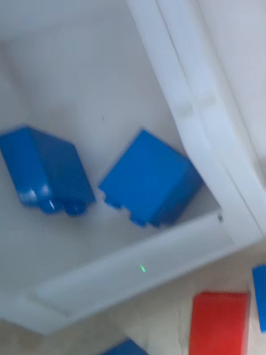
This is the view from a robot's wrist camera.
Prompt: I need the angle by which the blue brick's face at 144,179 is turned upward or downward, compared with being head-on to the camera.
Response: 10° up

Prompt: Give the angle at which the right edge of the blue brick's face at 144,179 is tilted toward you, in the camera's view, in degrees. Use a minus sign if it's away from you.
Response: 28

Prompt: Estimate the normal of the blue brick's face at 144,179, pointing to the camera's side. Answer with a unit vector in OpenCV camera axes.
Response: x=-0.49, y=-0.16, z=-0.85

